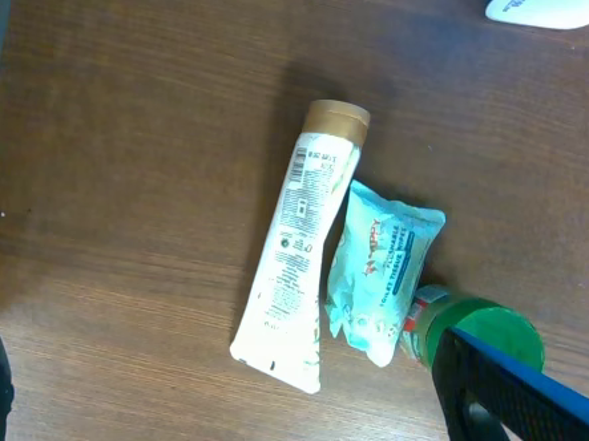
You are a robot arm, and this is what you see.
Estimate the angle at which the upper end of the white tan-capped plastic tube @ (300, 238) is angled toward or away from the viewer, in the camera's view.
7° toward the viewer
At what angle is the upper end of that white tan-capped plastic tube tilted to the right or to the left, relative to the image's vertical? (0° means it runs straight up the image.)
15° to the right
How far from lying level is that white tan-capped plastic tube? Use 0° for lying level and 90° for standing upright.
5°
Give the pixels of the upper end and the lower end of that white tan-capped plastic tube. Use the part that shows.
(335, 101) and (263, 378)
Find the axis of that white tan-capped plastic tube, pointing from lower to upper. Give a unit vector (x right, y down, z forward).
(0.25, -0.96, -0.08)
